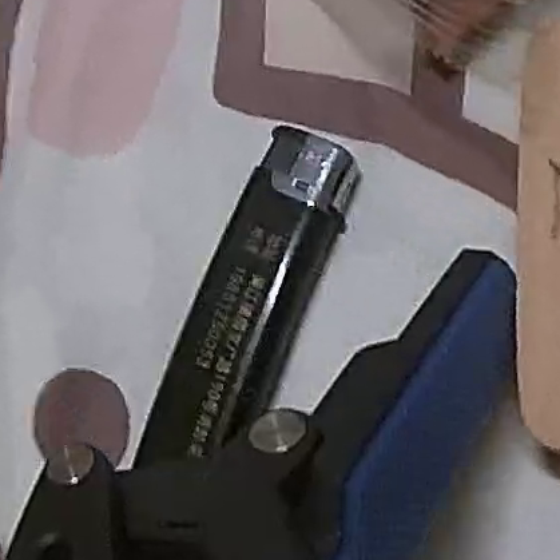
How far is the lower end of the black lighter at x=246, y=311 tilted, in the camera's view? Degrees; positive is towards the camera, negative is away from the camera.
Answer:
8
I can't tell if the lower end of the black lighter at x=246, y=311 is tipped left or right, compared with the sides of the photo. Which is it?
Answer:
left
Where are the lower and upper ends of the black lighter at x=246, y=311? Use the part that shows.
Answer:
x=176, y=487 and x=332, y=138
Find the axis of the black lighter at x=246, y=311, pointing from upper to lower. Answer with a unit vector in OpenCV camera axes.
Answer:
(-0.46, 0.87, -0.18)
